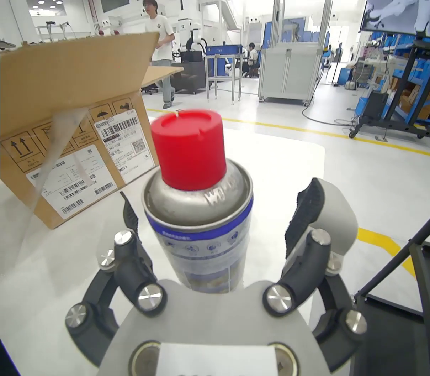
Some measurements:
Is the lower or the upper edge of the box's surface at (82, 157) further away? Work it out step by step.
Normal (right, down, forward): x=0.79, y=0.39, z=-0.48
Result: lower
